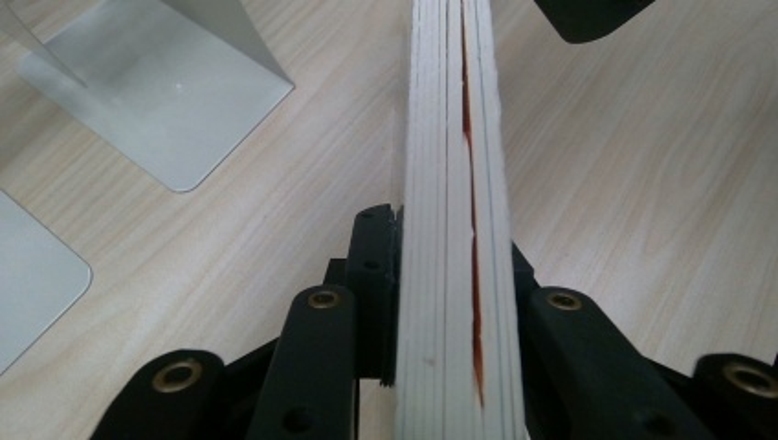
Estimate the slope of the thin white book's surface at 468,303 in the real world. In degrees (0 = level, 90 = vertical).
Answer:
9°
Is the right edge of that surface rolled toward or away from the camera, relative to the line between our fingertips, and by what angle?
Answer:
away from the camera by 3°
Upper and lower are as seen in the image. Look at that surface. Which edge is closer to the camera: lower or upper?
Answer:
the lower edge
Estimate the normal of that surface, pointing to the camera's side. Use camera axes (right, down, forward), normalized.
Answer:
(0.05, -0.49, -0.87)
